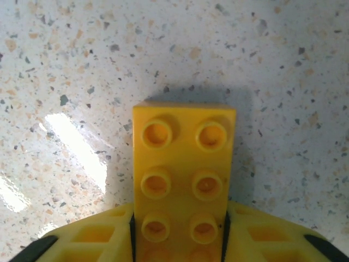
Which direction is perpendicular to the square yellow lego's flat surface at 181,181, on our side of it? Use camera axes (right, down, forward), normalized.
[-0.03, 0.23, -0.97]

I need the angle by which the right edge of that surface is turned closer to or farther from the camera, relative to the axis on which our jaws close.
closer by 1°

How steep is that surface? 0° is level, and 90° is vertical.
0°

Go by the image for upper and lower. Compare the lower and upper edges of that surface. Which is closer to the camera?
upper

